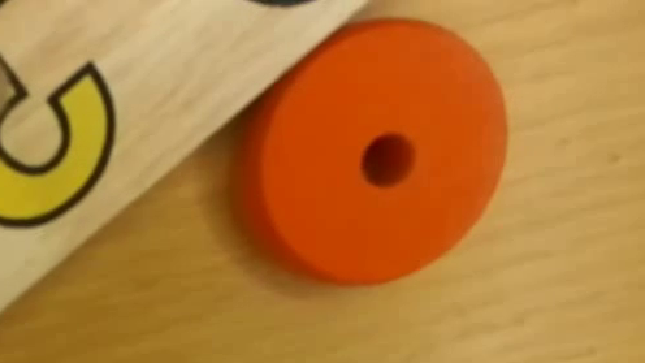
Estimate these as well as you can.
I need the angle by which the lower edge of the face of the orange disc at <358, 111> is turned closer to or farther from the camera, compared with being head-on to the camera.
2 degrees farther from the camera
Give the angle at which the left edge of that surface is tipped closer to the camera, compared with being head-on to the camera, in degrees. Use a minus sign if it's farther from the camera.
25
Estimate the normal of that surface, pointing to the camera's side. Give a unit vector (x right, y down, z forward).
[0.40, 0.09, -0.91]
